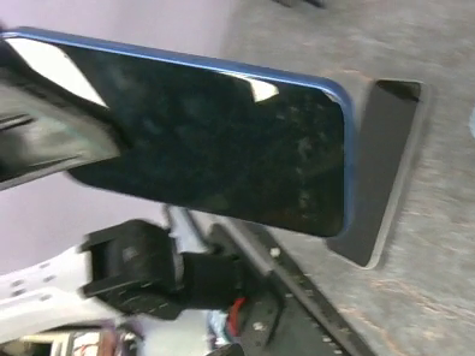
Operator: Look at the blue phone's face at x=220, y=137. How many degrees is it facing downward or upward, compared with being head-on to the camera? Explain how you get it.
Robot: Normal (right, down, forward): (-0.46, 0.49, -0.74)
Result: down by 29°
